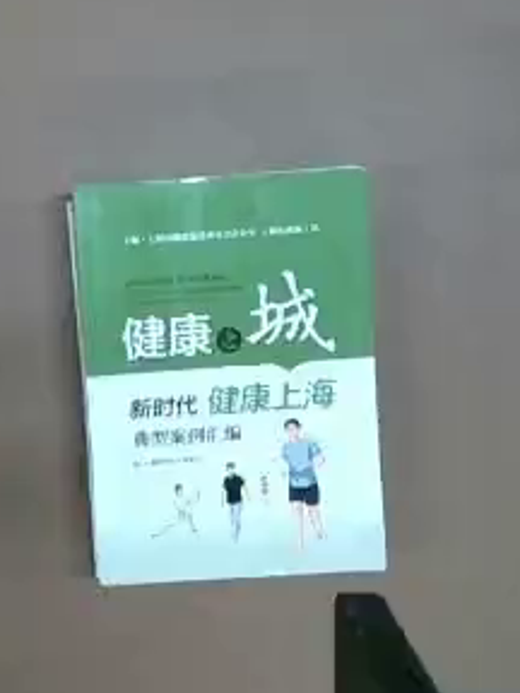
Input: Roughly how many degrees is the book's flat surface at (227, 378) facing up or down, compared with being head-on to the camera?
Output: 9 degrees down
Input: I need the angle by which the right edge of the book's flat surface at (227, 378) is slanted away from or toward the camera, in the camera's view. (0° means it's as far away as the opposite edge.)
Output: 8 degrees away from the camera
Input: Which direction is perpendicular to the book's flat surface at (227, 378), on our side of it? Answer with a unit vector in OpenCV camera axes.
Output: x=0.17, y=0.12, z=-0.98
